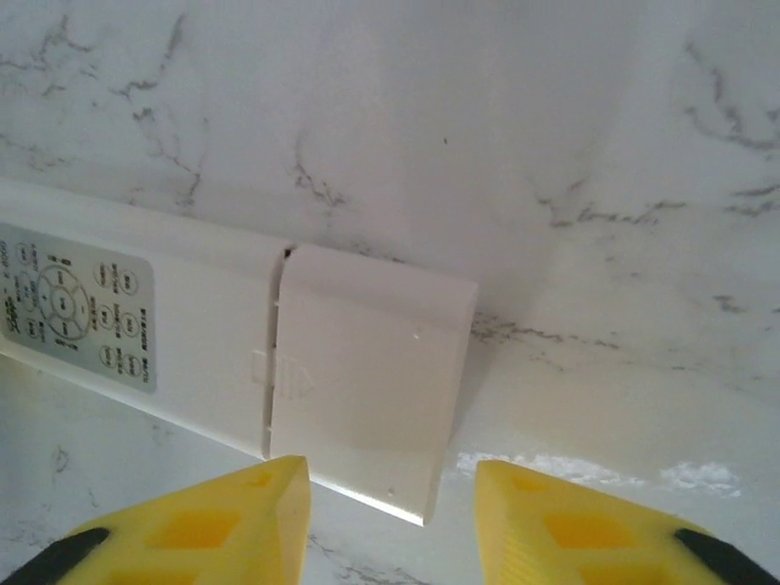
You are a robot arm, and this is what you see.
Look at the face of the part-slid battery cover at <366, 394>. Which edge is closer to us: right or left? right
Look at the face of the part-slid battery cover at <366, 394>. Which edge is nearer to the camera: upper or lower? upper
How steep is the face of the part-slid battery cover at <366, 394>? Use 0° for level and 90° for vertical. 1 deg
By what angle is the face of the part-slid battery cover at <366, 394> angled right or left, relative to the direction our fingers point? left by 20 deg
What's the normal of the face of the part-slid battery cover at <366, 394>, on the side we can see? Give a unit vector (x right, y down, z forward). (-0.35, 0.23, -0.91)
